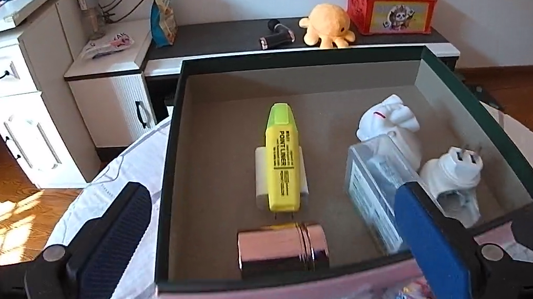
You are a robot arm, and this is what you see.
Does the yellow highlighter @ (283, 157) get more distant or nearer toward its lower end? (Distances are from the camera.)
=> Nearer
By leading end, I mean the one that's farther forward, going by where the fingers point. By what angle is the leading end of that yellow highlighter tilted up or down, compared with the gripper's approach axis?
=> 27 degrees up
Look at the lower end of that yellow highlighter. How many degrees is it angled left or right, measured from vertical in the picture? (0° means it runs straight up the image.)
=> 3 degrees right
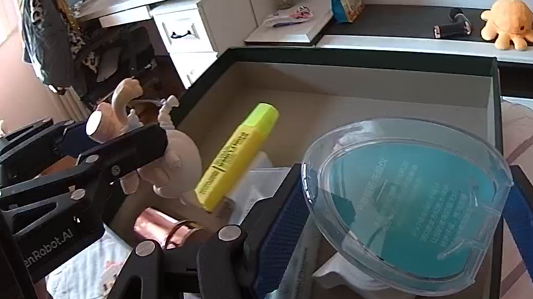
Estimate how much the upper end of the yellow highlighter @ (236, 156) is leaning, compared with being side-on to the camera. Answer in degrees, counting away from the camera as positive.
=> 17
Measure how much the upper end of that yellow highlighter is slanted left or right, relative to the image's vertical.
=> 35 degrees right
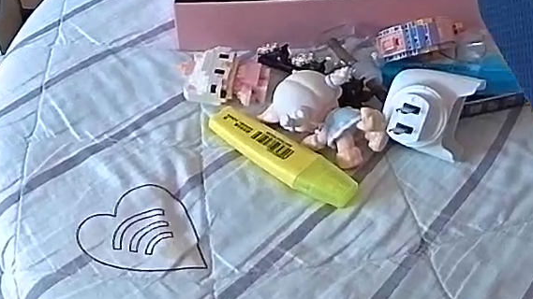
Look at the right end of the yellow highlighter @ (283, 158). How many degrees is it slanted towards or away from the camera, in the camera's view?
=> 26 degrees towards
